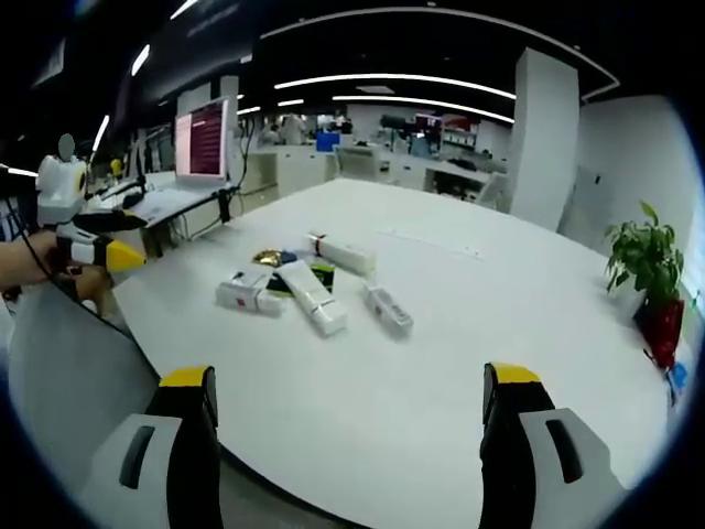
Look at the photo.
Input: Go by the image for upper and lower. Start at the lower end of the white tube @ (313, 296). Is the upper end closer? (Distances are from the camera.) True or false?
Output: False
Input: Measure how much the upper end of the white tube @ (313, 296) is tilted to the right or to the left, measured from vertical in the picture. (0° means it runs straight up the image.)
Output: To the left by 37°
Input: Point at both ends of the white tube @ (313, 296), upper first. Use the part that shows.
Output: (287, 262) and (339, 330)
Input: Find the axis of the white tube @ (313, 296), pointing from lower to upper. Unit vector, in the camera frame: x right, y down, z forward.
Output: [-0.53, -0.42, 0.74]
